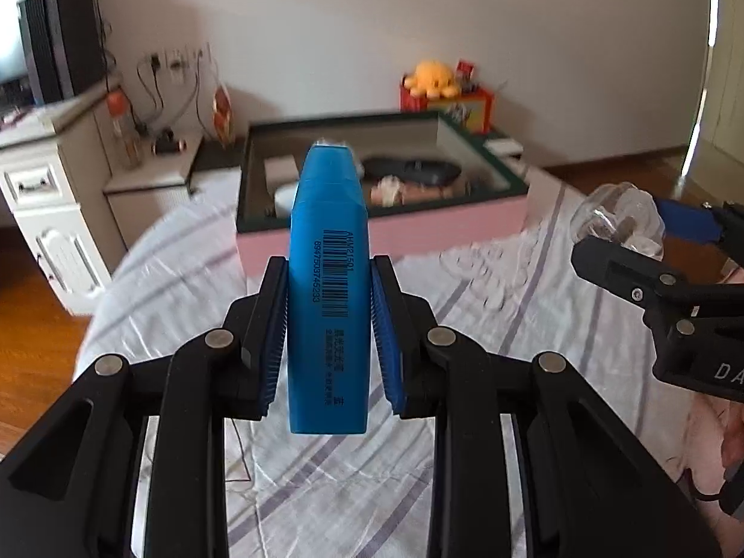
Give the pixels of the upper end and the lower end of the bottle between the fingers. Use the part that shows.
(328, 143) and (328, 434)

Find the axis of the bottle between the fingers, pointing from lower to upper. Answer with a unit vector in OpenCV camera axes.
[-0.04, -0.98, 0.19]

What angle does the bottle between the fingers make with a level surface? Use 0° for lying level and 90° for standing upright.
35°.

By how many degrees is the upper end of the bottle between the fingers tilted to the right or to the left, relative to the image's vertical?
0°.

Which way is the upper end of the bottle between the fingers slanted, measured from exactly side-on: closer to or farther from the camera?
Farther from the camera.

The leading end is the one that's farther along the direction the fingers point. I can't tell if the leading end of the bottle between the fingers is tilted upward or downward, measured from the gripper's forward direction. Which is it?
Upward.

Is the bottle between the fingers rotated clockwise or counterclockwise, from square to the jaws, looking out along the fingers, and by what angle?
0°.

